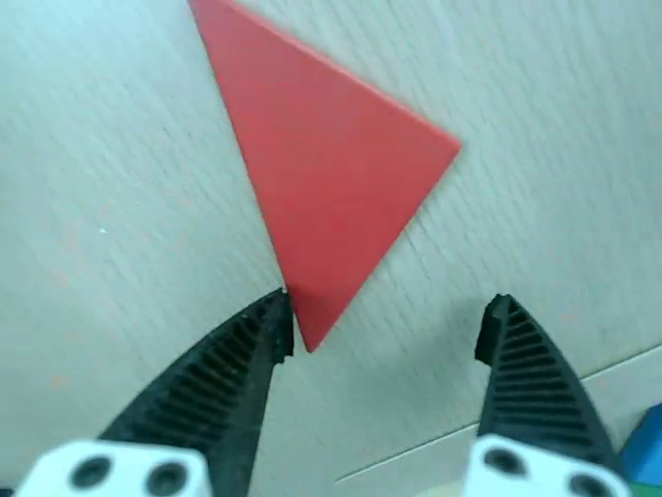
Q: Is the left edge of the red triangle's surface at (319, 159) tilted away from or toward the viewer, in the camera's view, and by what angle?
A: 4 degrees away from the viewer
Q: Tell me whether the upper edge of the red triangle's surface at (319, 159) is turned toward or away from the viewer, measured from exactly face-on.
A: toward the viewer
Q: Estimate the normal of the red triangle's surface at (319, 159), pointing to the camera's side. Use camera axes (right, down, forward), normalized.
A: (-0.05, 0.42, -0.91)
